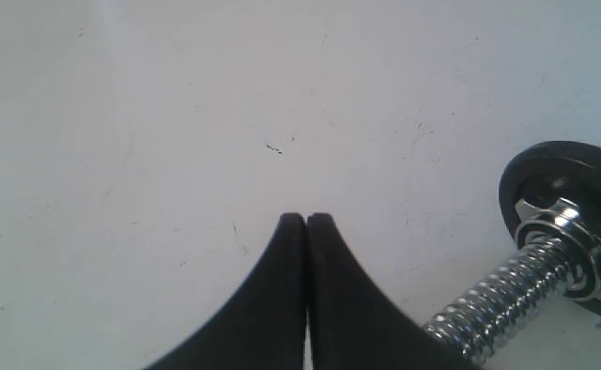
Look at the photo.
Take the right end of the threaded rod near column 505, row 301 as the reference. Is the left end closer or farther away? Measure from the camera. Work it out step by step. Ends: left column 444, row 355; right column 568, row 246
Axis, right to left (right, down, forward): (-0.82, 0.46, -0.35)
Result: closer
